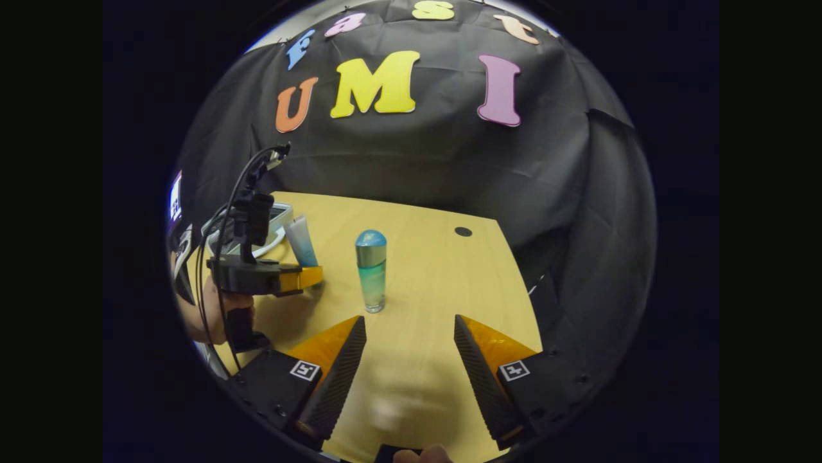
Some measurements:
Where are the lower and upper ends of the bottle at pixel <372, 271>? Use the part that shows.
<375, 312> and <370, 229>
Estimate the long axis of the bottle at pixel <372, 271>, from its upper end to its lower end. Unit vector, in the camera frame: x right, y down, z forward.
x=-0.08, y=0.87, z=0.49
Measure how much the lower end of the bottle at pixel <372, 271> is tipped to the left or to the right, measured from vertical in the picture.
4 degrees right
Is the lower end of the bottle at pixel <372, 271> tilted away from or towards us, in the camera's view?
Away
